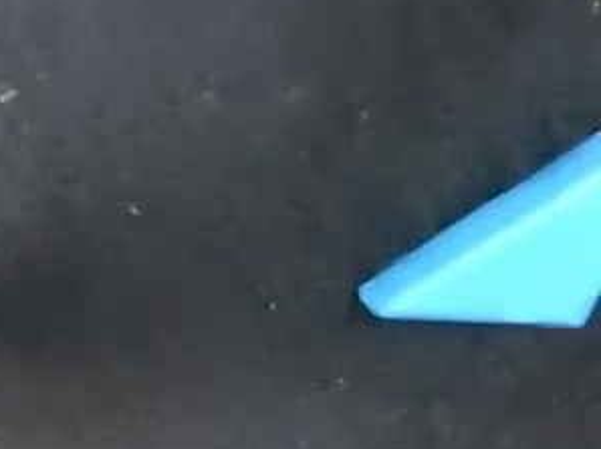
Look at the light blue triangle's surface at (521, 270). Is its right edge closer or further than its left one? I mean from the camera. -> Further.
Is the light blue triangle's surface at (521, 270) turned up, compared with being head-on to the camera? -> No.
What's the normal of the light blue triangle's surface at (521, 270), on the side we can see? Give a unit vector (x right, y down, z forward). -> (0.36, 0.42, -0.83)
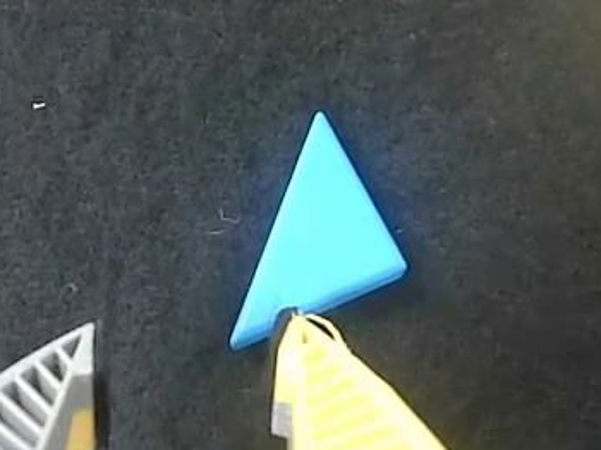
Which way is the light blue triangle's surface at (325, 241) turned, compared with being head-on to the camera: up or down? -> Up.
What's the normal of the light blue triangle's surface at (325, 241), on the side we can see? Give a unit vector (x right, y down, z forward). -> (-0.06, -0.22, -0.97)
